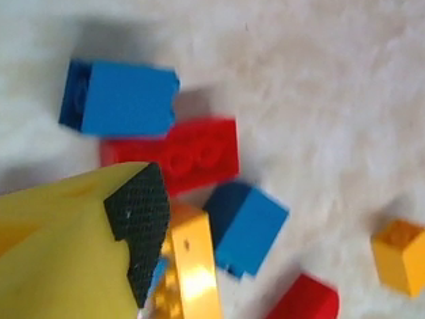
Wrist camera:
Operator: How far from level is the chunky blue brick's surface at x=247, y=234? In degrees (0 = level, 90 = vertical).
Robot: 1 deg
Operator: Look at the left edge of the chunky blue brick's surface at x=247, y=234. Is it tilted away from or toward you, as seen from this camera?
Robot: Toward
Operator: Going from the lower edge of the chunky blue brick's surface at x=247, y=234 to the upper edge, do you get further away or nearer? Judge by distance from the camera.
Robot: Nearer
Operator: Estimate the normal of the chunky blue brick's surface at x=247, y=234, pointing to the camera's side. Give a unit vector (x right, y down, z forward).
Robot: (0.50, 0.19, -0.85)
